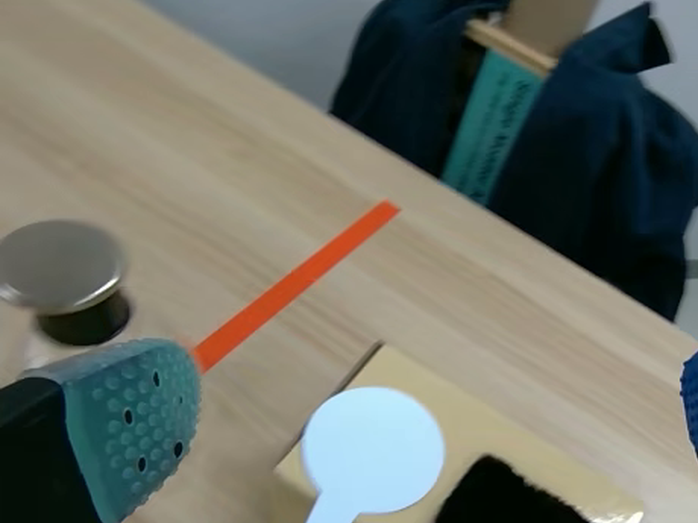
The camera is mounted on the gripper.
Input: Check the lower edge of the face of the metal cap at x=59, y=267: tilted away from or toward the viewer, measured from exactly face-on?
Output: toward
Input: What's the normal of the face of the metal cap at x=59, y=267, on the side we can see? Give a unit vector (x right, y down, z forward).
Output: [0.10, -0.65, -0.76]
